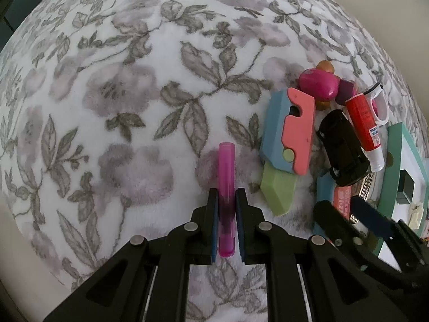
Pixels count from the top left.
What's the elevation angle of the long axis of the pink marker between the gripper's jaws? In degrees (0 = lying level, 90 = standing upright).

2°

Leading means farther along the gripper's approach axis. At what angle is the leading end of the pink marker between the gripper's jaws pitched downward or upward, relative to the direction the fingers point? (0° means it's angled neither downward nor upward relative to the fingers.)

67° up

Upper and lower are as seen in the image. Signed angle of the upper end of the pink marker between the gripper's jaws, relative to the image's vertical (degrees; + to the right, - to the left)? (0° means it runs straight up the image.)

0

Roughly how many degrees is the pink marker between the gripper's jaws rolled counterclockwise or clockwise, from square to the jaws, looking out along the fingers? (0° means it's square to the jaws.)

0°

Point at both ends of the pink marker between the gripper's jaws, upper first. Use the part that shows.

(x=226, y=142) and (x=226, y=257)

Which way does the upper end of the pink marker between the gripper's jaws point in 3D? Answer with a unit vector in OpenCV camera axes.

(0.00, -1.00, 0.06)

